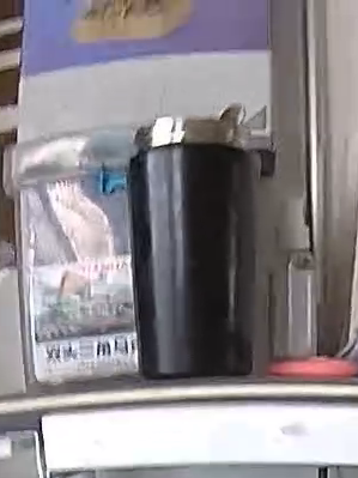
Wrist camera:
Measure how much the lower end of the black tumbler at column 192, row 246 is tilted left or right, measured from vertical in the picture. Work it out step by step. Ends: lower column 203, row 378; upper column 182, row 116
Result: 5° right.
